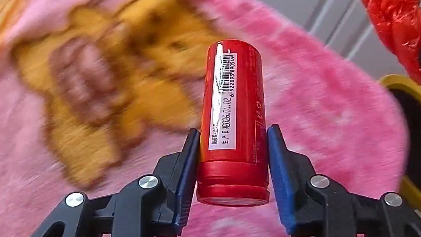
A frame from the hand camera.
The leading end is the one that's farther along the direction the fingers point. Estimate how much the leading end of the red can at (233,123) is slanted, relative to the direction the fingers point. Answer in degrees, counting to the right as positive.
3
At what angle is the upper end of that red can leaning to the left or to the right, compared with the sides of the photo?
right by 2°
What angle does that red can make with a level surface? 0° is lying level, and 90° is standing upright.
4°
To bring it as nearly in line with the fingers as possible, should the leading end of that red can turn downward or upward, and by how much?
turn it down by 37°
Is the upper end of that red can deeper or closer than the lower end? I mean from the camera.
deeper
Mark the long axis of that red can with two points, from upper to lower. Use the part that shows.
(236,39) and (230,207)
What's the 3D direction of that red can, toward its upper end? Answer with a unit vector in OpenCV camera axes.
x=0.08, y=-0.88, z=0.47
